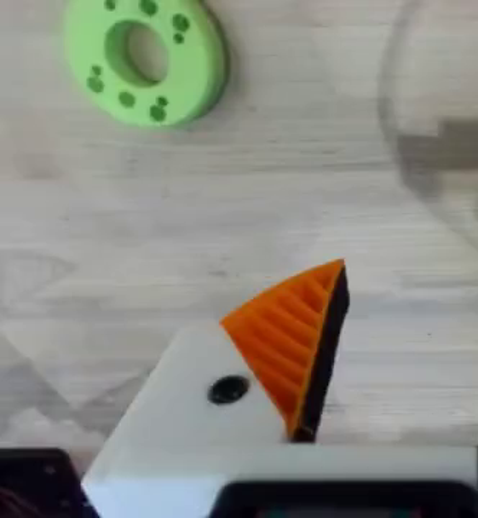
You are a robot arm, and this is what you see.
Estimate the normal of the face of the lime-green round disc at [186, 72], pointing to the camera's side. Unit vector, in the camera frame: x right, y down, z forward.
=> x=-0.39, y=0.41, z=-0.83
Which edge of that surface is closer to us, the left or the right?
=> The right edge.
